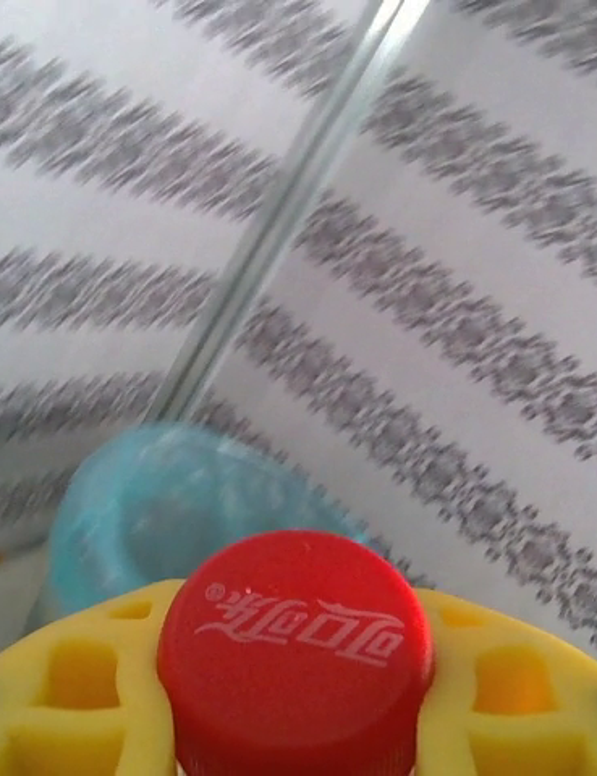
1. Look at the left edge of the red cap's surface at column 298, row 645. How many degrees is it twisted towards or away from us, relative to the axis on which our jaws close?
1° away from us
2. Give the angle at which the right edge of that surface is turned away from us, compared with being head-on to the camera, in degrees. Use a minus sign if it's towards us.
0
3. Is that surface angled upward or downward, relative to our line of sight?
Upward
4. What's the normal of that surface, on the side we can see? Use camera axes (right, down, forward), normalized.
[-0.01, -0.68, -0.73]
